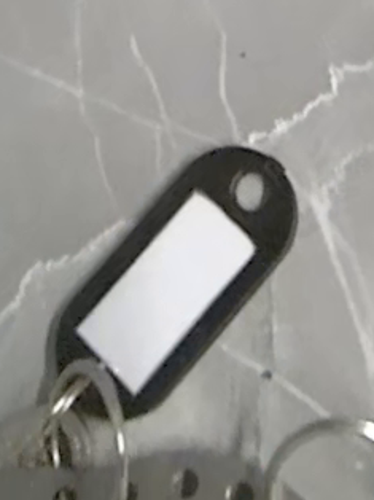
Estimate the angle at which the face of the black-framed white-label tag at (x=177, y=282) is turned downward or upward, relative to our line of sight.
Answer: Up by 6 degrees.
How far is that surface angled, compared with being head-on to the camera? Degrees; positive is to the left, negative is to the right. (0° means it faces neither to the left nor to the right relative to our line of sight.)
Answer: 15
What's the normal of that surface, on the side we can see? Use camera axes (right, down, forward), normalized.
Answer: x=-0.25, y=-0.12, z=-0.96
